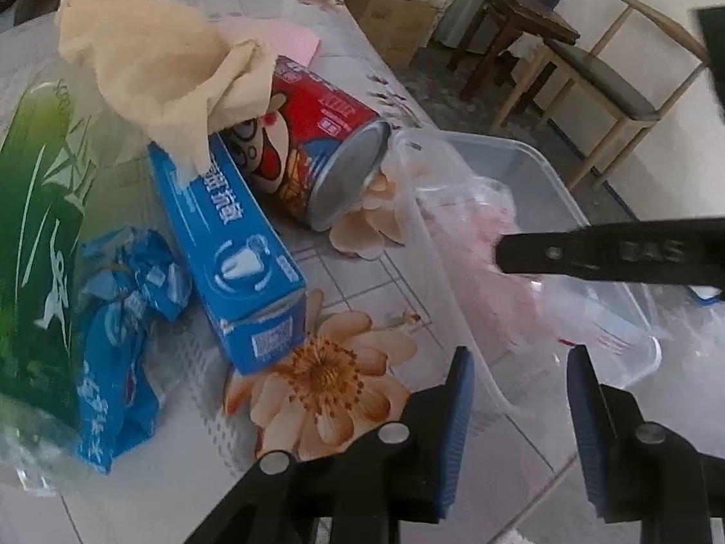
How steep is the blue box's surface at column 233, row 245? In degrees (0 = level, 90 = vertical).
6°
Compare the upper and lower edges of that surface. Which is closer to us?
the lower edge
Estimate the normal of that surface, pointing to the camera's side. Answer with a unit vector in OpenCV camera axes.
[0.17, -0.54, -0.82]
